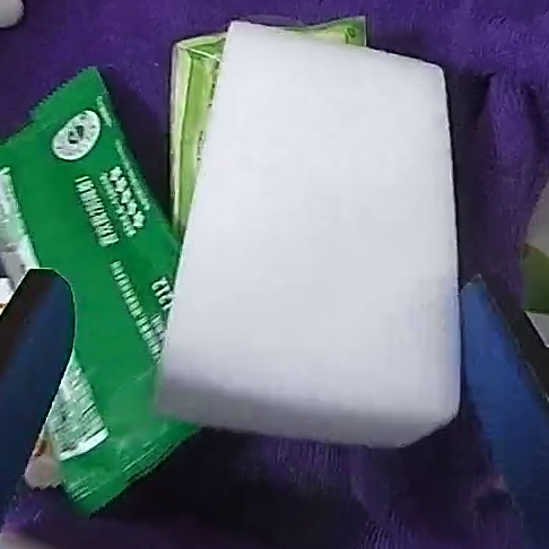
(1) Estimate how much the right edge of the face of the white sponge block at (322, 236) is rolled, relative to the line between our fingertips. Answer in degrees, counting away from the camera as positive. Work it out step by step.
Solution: Normal (right, down, forward): [0.07, -0.36, -0.93]
Line between the fingertips: [1.00, 0.00, 0.02]
Result: 3
